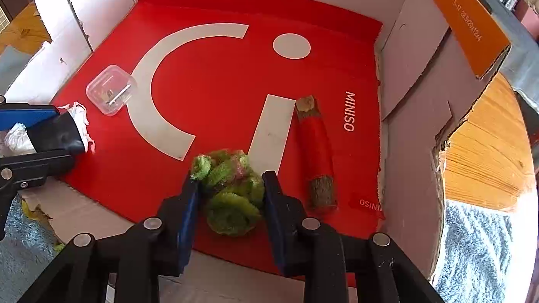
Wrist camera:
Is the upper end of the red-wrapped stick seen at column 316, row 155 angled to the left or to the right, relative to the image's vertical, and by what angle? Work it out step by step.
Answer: Ends: upper column 304, row 96; lower column 324, row 214
Result: 9 deg to the left
